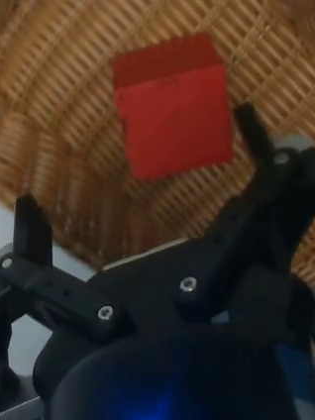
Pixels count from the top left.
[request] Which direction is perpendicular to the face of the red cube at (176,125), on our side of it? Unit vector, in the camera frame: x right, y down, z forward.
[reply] x=0.06, y=0.52, z=-0.85
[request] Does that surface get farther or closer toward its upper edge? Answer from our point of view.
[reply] Closer
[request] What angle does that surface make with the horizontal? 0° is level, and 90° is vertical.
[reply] 2 deg
